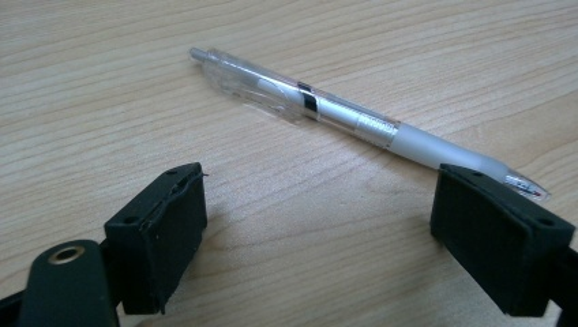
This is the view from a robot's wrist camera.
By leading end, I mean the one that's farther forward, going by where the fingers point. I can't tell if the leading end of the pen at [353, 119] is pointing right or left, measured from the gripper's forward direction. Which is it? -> Left.
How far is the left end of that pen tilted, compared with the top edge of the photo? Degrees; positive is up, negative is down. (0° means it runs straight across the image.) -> 20
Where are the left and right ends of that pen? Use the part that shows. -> [187, 59] and [551, 191]
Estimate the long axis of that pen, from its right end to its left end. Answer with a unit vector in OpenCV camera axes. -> [-0.89, -0.38, 0.24]
